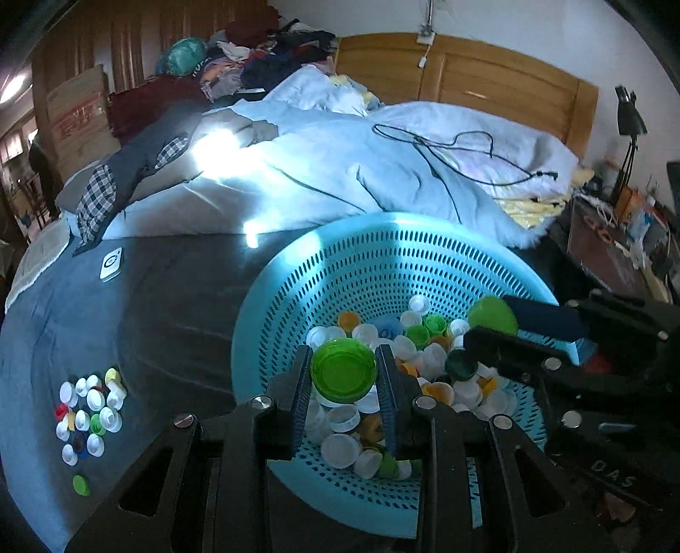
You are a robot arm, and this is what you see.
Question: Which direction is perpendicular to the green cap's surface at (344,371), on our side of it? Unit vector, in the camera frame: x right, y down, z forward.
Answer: (-0.01, -0.32, -0.95)

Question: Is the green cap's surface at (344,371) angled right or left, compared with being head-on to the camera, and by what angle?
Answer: 0°.

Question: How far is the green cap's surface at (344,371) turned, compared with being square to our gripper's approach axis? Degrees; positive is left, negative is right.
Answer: 2

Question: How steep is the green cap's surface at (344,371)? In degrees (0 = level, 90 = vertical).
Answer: 28°.

